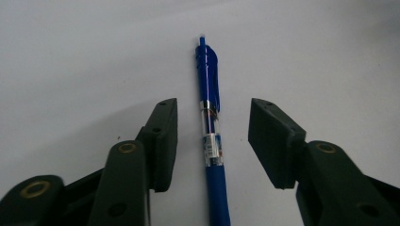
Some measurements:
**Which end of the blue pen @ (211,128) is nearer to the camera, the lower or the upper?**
Lower.

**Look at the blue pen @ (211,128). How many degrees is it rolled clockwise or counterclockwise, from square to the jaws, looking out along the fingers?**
CCW by 4 degrees.

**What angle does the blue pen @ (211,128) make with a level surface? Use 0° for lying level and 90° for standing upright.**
2 degrees.

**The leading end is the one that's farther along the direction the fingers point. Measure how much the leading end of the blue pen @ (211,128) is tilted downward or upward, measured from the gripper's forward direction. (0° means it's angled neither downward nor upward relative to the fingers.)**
Up by 59 degrees.

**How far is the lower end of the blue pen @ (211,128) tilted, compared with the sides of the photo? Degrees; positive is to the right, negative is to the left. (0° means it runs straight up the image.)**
4

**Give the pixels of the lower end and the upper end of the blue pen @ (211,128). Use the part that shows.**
(218,225) and (204,36)

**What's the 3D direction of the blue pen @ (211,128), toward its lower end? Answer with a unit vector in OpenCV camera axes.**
x=0.06, y=0.97, z=-0.22

